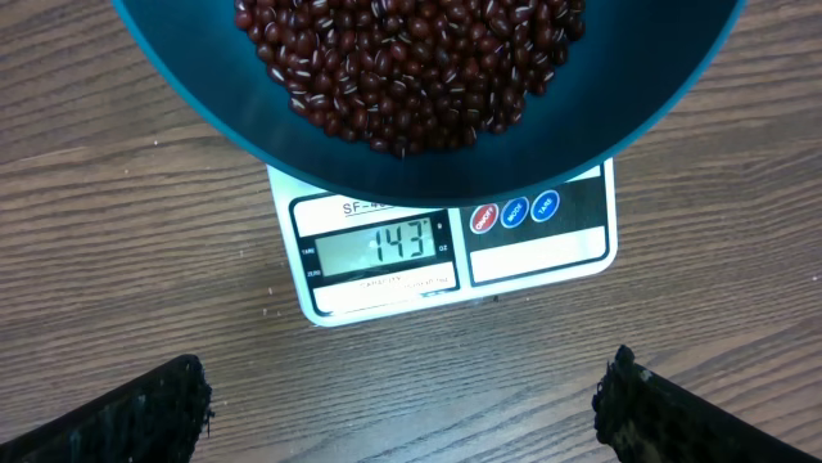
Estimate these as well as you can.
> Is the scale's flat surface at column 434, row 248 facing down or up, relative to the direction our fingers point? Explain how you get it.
Normal (right, down, forward): (0.08, 0.22, -0.97)
Fingers: (0.01, -0.44, 0.90)
Result: up
